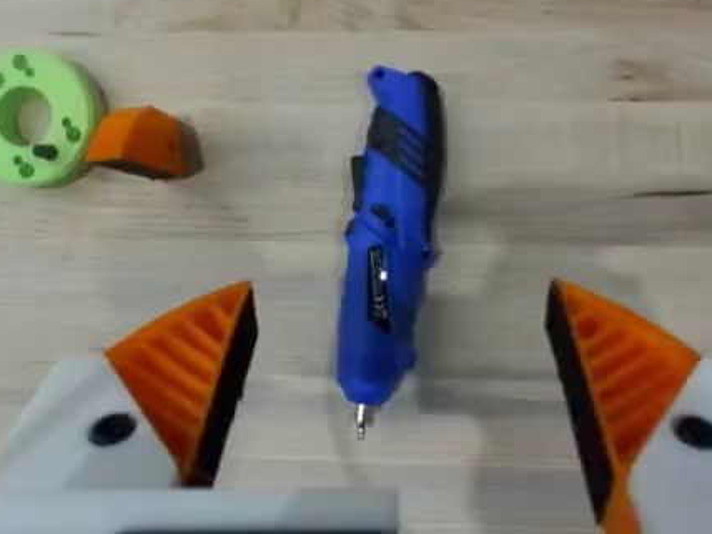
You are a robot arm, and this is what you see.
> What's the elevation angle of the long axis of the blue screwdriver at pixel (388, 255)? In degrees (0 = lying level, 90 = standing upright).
3 degrees.
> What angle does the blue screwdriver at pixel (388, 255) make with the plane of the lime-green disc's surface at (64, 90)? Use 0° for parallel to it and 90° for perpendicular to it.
3 degrees.
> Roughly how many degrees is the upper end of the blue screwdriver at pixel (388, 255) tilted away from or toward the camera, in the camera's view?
Away by 2 degrees.
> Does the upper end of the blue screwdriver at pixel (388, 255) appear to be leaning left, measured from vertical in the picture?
No.
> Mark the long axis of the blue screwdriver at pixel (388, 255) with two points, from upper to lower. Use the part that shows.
(416, 71) and (360, 438)
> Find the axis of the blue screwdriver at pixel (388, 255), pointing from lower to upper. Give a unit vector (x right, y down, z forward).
[0.15, -0.99, 0.01]
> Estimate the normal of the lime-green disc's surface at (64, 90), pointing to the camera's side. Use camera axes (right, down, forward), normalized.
[-0.10, 0.03, -0.99]
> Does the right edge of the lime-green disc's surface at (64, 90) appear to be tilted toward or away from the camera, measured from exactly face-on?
Toward.
